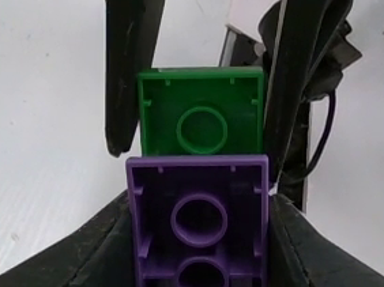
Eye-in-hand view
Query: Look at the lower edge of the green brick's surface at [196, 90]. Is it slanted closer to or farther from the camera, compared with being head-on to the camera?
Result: farther from the camera
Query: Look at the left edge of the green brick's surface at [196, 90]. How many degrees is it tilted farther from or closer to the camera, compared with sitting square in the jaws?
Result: 1 degree farther from the camera
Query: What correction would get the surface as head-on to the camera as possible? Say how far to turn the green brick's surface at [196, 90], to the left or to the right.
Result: turn it 4 degrees to the right
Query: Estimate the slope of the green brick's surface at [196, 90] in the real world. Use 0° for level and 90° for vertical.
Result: 61 degrees
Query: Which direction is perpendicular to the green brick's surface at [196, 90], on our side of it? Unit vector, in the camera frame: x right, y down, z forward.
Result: x=-0.08, y=0.30, z=-0.95
